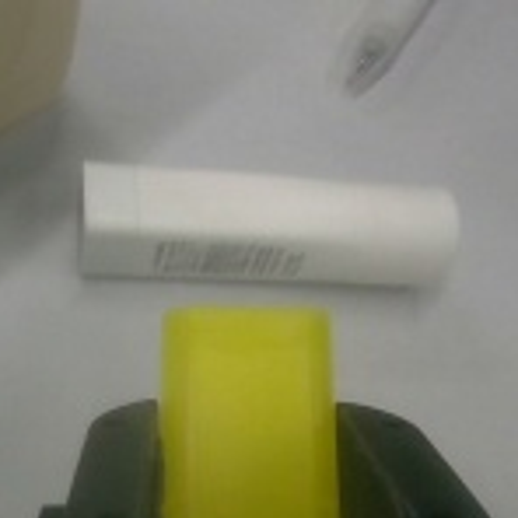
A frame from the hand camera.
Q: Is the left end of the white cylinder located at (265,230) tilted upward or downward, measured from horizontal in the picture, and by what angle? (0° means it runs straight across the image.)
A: Up by 5°
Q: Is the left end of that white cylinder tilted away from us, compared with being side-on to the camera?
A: Nope
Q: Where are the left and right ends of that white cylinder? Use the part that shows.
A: (80,214) and (458,247)
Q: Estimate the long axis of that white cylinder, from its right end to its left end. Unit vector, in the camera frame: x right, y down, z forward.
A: x=-0.96, y=-0.08, z=-0.28
